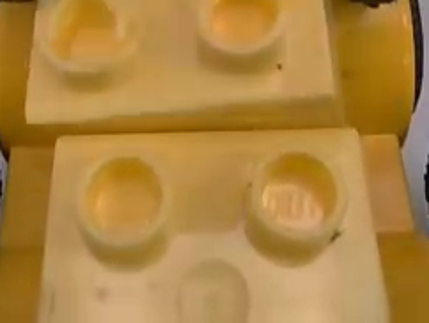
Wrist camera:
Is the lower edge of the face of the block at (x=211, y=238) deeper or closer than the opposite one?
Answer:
Closer
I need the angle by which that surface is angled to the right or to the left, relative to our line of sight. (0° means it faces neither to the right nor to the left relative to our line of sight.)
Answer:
2° left
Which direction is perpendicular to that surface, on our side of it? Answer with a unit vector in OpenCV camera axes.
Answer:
[-0.04, -0.27, -0.96]
